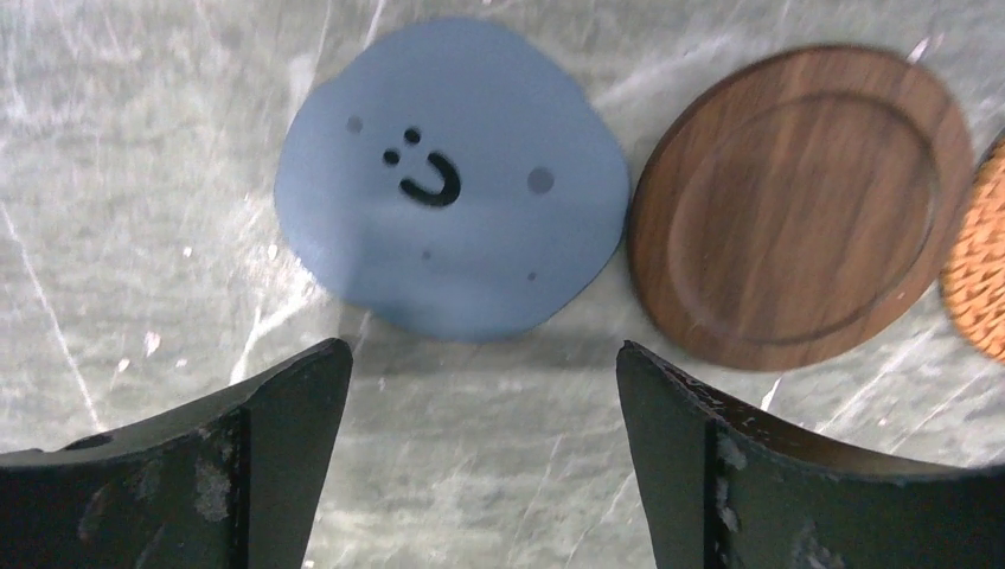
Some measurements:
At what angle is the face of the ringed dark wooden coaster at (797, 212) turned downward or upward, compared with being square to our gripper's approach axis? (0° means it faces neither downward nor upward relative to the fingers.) upward by 26°
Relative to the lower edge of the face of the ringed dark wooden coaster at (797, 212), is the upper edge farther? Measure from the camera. no
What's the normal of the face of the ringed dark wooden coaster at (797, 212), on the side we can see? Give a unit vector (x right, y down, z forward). x=0.03, y=0.42, z=-0.91
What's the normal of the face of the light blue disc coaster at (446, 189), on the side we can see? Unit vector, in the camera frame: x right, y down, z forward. x=0.03, y=0.43, z=-0.90
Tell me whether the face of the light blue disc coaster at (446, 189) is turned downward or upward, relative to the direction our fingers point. upward
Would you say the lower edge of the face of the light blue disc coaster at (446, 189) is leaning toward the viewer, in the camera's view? no
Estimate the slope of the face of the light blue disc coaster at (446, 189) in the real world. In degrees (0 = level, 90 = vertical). 0°
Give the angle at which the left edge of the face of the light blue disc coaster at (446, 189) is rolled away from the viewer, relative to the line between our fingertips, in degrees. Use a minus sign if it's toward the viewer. -2
